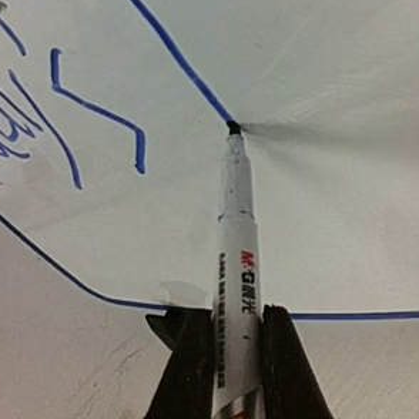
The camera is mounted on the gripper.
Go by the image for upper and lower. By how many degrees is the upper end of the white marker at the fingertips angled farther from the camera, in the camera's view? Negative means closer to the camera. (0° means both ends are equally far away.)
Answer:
43
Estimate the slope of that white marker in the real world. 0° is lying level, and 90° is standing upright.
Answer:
20 deg
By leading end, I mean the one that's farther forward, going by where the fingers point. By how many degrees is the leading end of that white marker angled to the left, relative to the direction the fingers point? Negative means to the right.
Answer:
0
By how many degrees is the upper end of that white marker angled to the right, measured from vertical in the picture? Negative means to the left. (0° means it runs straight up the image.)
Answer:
0
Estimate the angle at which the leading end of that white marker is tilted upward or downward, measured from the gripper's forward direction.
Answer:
2 deg up
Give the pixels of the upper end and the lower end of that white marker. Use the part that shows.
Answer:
(235, 123) and (237, 418)
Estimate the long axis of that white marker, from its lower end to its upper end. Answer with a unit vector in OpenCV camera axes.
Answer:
[0.04, -0.69, 0.72]
